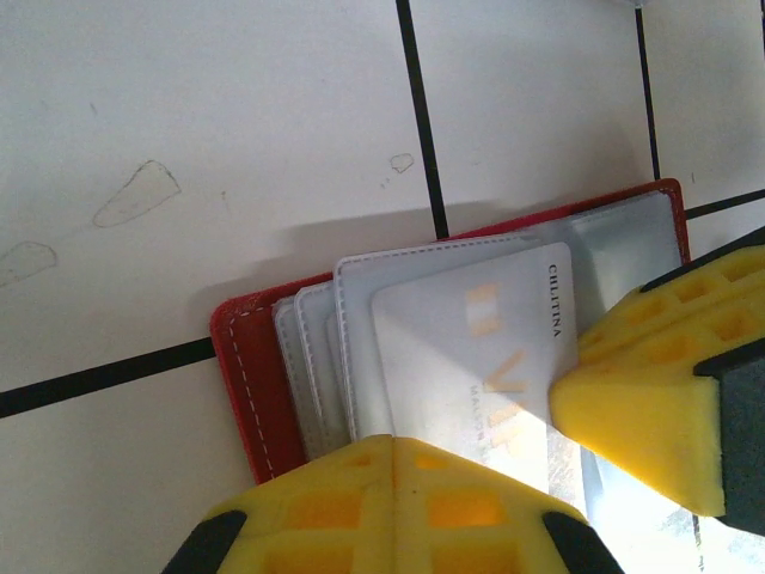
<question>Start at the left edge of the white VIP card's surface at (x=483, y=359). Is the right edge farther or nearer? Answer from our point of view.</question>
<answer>Farther.</answer>
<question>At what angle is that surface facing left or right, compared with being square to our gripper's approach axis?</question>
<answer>31° right.</answer>
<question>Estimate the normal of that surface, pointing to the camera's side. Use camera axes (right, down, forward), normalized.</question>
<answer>(0.49, 0.06, -0.87)</answer>
